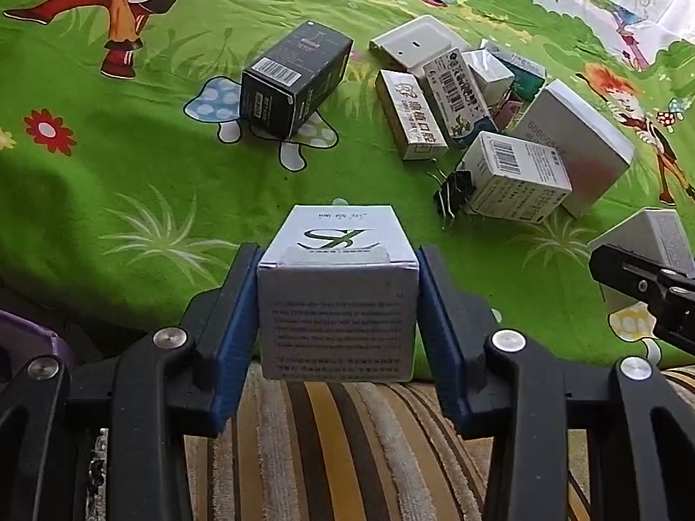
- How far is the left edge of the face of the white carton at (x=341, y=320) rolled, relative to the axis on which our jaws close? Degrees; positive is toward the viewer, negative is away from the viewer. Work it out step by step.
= Normal (right, down, forward): (-0.03, 0.34, -0.94)
Line between the fingertips: (1.00, 0.00, 0.04)
Result: -4
